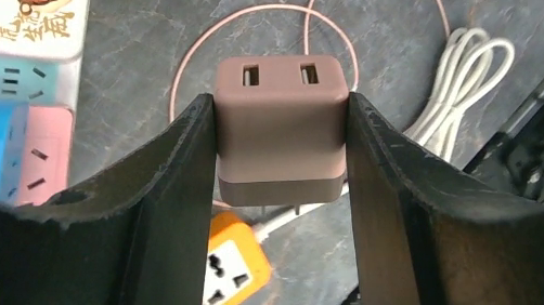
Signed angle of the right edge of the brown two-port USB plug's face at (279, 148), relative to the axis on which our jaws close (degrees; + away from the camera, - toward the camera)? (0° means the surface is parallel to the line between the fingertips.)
3
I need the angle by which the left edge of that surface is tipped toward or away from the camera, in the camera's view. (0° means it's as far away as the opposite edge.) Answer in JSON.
{"direction": "toward", "degrees": 3}
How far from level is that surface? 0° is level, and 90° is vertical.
35°
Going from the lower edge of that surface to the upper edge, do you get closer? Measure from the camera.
yes
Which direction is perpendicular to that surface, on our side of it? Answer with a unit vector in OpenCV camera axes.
x=0.03, y=0.58, z=-0.81
